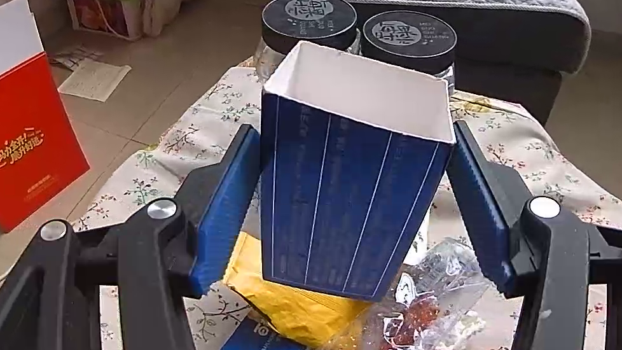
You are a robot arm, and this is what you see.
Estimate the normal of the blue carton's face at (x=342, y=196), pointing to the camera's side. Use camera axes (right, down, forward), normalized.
(-0.16, 0.71, -0.68)
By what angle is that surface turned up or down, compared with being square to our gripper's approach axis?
10 deg down
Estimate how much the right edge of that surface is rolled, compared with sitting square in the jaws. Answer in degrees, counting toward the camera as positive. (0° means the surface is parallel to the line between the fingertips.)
5
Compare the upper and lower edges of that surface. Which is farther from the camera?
the lower edge
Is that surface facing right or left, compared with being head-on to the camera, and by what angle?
9 deg left
